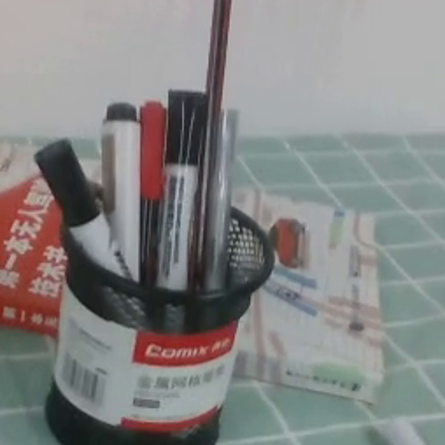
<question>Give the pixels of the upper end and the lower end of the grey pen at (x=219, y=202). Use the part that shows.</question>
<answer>(x=225, y=109) and (x=213, y=292)</answer>
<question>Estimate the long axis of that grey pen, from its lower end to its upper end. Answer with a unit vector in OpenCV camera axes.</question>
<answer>(0.06, -0.99, -0.10)</answer>
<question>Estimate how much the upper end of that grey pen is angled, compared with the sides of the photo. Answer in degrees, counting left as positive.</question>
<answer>-4</answer>
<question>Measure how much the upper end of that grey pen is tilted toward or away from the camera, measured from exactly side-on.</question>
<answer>Toward the camera by 5°.</answer>
